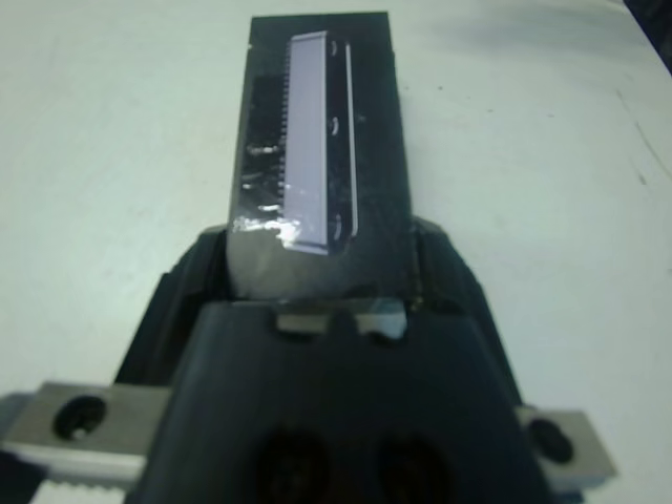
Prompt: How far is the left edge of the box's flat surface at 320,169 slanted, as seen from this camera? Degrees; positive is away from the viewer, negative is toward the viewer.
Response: 4

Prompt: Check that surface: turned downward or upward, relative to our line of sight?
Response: up

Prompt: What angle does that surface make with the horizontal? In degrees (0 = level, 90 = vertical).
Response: 9 deg

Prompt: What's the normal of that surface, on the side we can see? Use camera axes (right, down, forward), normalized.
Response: (-0.01, -0.34, -0.94)

